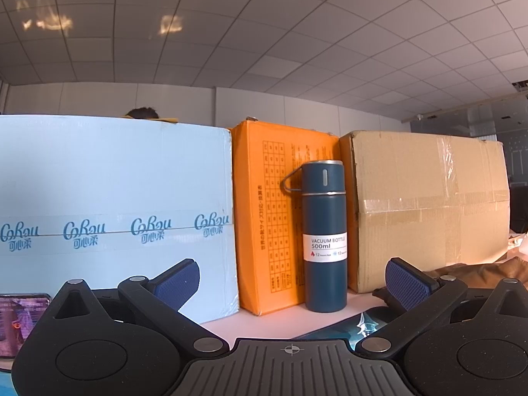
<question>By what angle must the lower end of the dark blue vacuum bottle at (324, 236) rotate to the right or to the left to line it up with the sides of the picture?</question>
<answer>0 deg</answer>
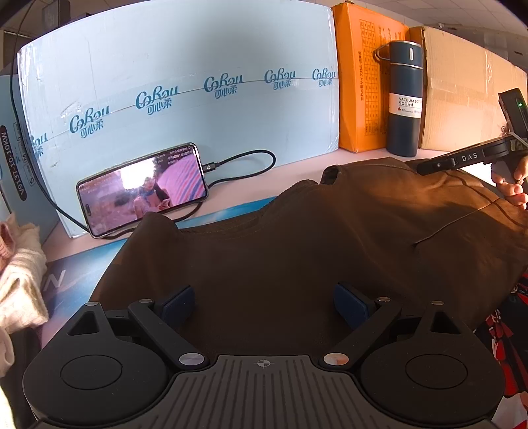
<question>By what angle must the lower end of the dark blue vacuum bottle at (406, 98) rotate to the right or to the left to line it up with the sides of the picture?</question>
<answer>Turn it 3 deg right</answer>
